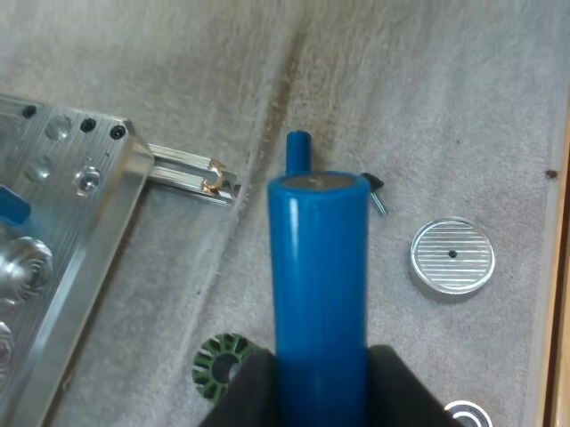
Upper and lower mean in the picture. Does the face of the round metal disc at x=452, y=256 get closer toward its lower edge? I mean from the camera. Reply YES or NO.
YES
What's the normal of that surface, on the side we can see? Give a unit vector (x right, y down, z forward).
x=-0.15, y=-0.35, z=-0.92
